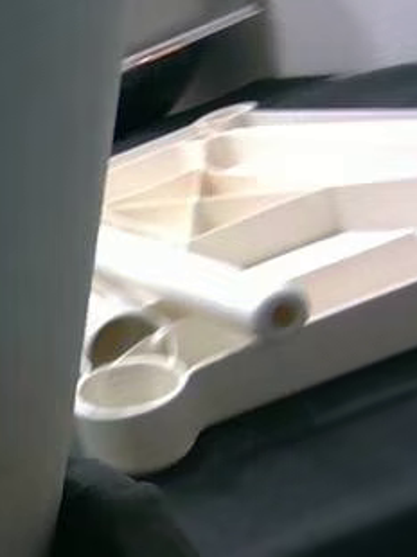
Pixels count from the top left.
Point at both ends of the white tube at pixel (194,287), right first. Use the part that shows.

(307,319) and (91,257)

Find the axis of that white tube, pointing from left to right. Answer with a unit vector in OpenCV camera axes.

x=0.50, y=0.15, z=-0.85

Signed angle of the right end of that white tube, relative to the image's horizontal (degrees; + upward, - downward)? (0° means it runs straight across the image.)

-16

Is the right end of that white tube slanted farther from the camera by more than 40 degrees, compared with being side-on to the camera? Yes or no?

No

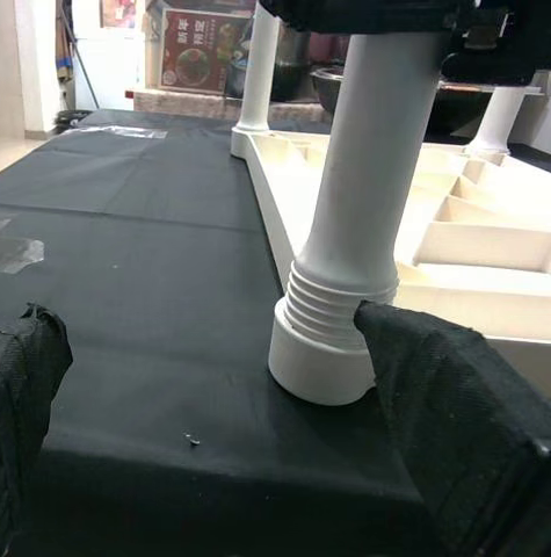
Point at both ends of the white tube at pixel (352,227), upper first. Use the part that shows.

(411,32) and (300,397)

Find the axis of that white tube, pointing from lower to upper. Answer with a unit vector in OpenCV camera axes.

x=0.22, y=-0.90, z=-0.37

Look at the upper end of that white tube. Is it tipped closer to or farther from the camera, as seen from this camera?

Closer to the camera

